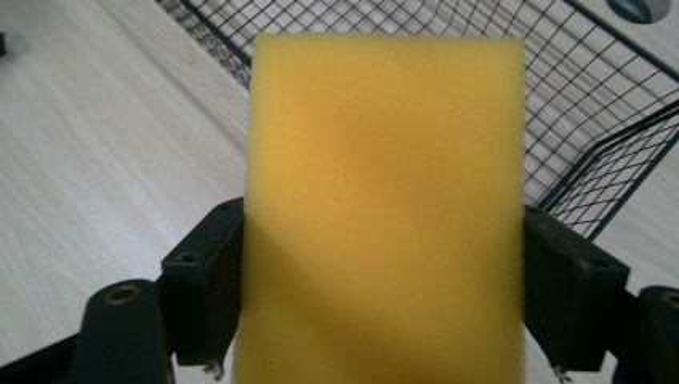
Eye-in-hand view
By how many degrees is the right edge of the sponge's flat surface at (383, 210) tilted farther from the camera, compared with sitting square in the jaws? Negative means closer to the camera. -2
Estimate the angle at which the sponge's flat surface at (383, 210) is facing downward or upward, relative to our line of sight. 0 degrees
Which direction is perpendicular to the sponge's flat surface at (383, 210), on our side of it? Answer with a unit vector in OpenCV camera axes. x=-0.02, y=-0.06, z=-1.00
